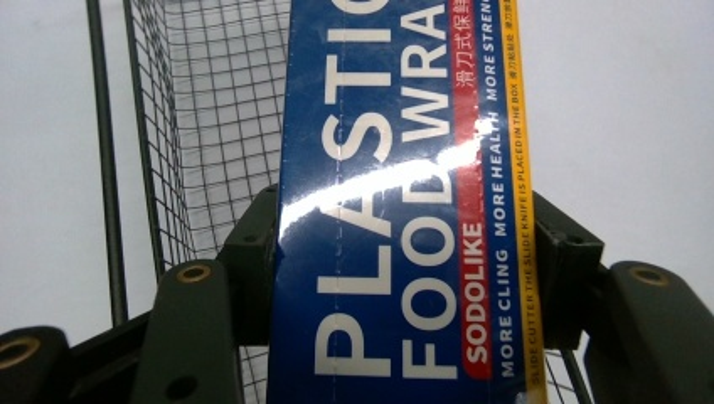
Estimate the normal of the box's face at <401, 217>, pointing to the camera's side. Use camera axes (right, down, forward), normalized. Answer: (-0.03, -0.22, -0.97)
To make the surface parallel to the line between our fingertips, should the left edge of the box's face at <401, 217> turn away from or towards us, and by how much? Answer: Turn it 2 degrees towards us
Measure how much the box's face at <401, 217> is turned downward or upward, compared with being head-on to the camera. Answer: 10 degrees up
